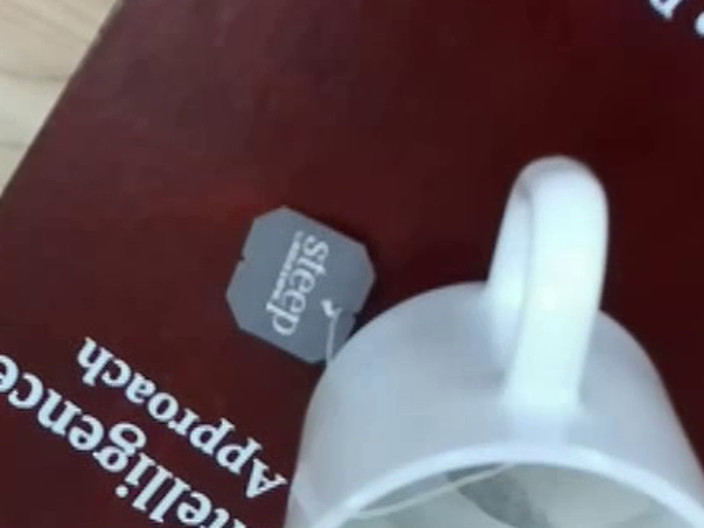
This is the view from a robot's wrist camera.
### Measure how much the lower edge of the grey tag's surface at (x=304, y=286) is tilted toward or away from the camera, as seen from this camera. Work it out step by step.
Normal (right, down, forward): (-0.04, 0.28, -0.96)
Result: Away by 17°

